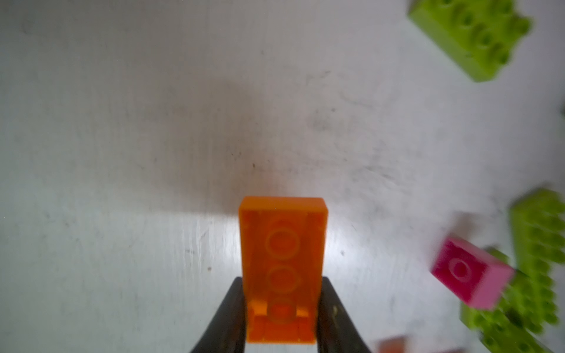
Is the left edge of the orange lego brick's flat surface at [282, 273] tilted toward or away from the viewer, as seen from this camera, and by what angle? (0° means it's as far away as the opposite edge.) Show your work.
Normal (right, down, forward): [0.01, 0.23, -0.97]
Result: 0°

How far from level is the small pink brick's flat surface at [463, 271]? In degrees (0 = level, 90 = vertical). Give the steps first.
Normal (right, down, forward): [-0.96, -0.20, -0.20]
Up: [0.14, 0.27, -0.95]
Result: 90°

